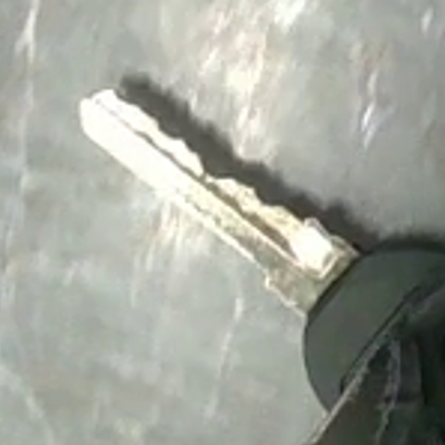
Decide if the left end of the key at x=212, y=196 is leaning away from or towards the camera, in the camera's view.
Away
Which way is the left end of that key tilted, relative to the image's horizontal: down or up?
Up
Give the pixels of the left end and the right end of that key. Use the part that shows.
x=81, y=103 and x=337, y=284
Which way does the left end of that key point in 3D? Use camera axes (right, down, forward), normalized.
(-0.80, -0.58, 0.16)
